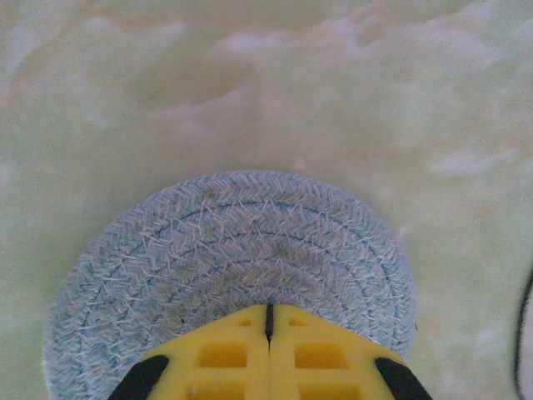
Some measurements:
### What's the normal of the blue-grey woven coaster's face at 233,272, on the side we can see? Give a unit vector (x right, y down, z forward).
(0.13, 0.22, -0.97)

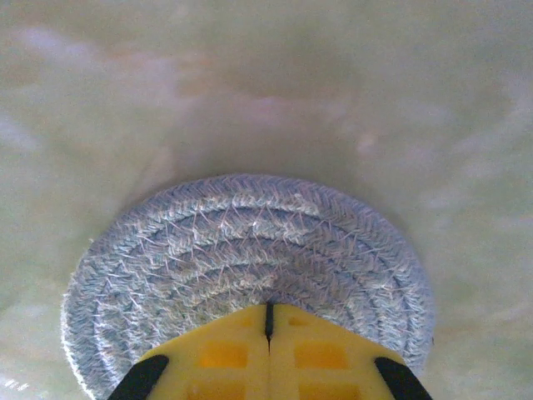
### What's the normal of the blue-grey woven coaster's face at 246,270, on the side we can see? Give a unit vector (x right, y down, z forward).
(0.02, 0.32, -0.95)

